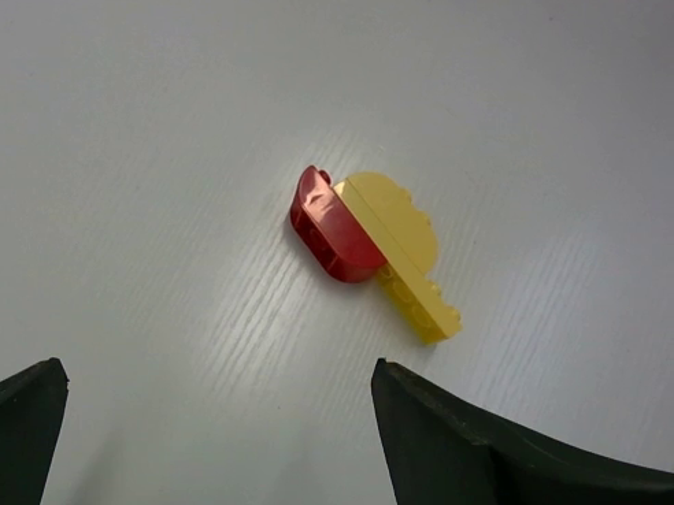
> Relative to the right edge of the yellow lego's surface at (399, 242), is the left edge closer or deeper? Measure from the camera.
Closer.
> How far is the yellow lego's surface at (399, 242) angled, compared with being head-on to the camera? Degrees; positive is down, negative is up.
-19
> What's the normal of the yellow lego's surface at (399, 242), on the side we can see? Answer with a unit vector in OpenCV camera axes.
(0.24, -0.30, -0.92)
